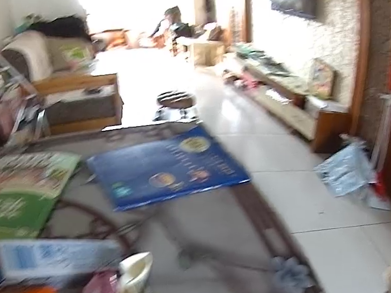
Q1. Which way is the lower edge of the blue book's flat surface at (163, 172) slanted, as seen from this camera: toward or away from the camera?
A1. Toward

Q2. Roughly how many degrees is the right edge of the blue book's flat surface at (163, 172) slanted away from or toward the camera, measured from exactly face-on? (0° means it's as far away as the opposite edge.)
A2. 1 deg away

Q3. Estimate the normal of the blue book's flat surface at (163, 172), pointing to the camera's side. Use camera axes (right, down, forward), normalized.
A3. x=0.06, y=-0.89, z=-0.46

